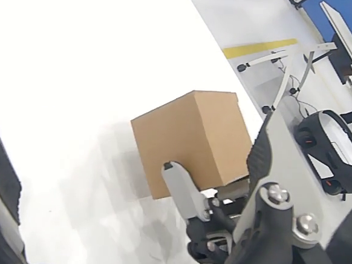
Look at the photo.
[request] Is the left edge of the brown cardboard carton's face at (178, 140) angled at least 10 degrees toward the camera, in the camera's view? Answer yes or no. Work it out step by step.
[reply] Normal (right, down, forward): (-0.52, 0.09, -0.85)
Result: no
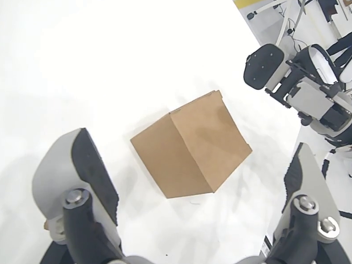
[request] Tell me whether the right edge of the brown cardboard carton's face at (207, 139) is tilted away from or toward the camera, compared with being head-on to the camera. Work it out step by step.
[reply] Normal (right, down, forward): (0.53, -0.27, -0.81)
Result: away from the camera
